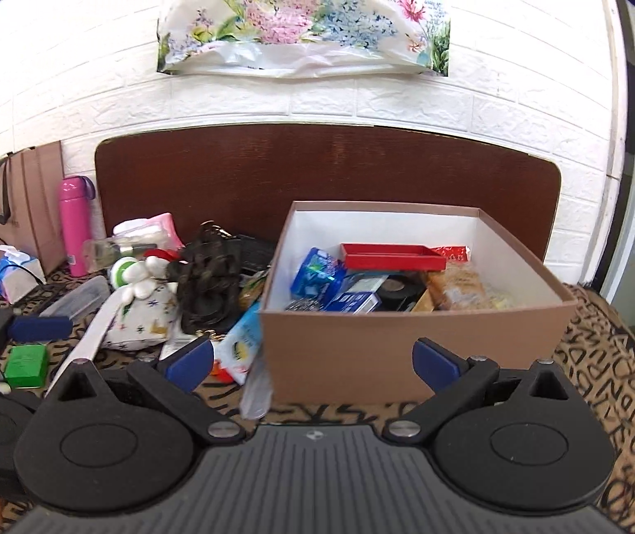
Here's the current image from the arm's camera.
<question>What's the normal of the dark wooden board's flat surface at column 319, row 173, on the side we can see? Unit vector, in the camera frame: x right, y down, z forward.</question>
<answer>x=-0.06, y=0.41, z=-0.91</answer>
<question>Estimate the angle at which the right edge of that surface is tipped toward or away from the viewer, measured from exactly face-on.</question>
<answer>3 deg toward</answer>
